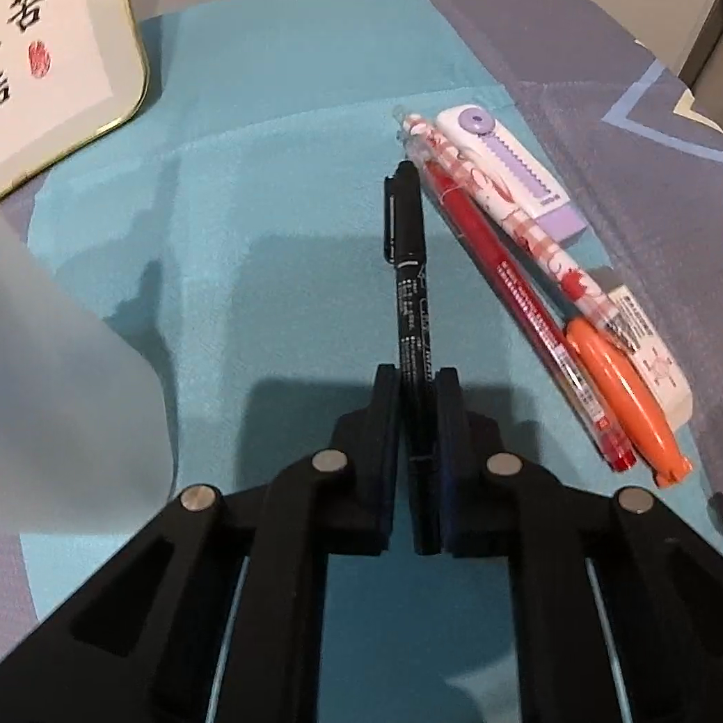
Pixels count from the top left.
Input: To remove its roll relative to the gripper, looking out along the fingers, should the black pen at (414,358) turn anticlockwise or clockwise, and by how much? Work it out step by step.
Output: Ends: upper (399,160); lower (431,554)
Axis, lower to upper (right, down, forward): [-0.03, -0.95, 0.30]
Fingers: [0.12, -0.46, 0.88]
Result: turn it 7 degrees clockwise
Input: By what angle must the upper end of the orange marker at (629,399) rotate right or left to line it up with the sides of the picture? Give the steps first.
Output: Ends: upper (573,318); lower (681,480)
Result: turn it 34 degrees right
